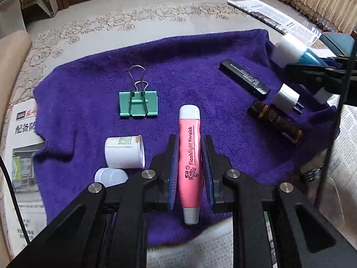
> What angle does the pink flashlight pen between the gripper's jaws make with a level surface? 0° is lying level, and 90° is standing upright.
8°
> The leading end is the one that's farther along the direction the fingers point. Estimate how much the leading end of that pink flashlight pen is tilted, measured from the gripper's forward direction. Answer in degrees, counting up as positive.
42
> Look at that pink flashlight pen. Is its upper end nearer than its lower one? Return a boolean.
false
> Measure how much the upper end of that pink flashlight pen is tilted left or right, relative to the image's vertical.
2° left
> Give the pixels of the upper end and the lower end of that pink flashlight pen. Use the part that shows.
<187, 104> and <192, 225>
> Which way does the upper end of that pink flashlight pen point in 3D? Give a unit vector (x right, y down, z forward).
(0.00, -0.94, 0.35)
